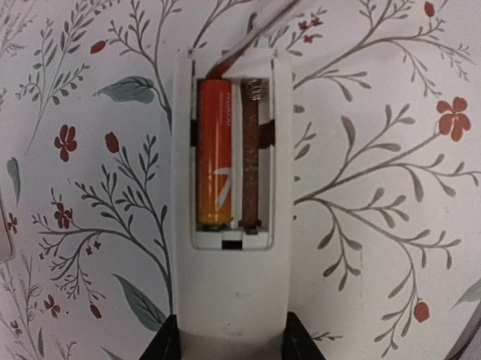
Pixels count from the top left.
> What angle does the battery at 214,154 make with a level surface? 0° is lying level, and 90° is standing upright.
1 deg
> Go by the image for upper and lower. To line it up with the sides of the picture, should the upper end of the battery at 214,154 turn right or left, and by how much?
turn it left by 1 deg
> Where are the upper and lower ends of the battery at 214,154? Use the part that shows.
217,79 and 213,229
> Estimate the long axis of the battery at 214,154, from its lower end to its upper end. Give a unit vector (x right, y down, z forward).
(0.02, -1.00, 0.00)
